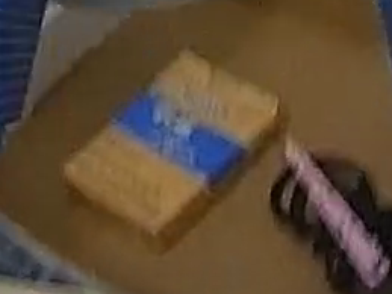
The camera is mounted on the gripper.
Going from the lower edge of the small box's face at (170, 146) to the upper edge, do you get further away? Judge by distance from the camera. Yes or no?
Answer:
yes
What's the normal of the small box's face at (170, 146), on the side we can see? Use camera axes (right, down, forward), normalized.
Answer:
x=-0.02, y=-0.56, z=-0.83
